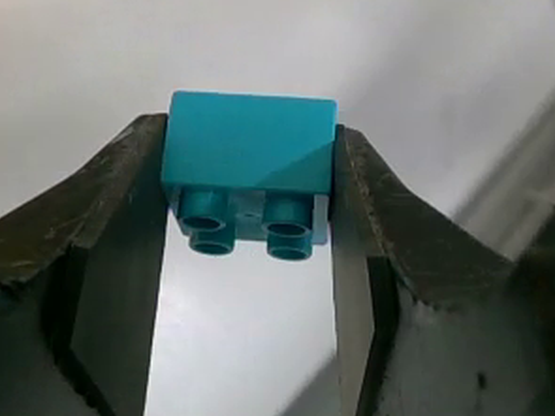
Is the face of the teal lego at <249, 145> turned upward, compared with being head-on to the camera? yes
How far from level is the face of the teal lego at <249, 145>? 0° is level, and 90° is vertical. 45°
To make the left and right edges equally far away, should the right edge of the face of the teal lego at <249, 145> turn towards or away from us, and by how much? turn it away from us by 4°
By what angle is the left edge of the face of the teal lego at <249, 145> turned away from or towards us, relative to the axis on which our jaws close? away from us by 2°
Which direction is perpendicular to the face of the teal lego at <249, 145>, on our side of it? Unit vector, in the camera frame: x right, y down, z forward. (-0.03, -0.30, -0.95)
